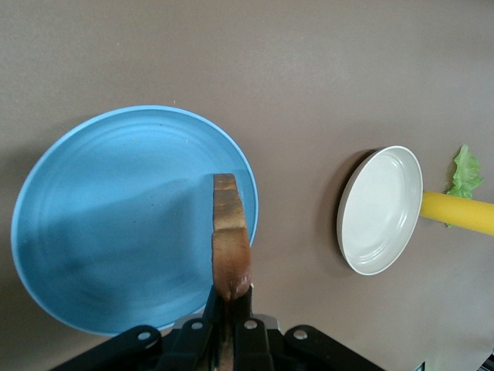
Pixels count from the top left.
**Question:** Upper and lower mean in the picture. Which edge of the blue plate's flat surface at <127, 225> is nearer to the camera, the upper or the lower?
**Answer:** upper

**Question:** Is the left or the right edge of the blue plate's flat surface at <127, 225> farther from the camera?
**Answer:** right

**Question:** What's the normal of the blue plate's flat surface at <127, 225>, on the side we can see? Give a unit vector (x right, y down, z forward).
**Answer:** (0.54, 0.19, -0.82)

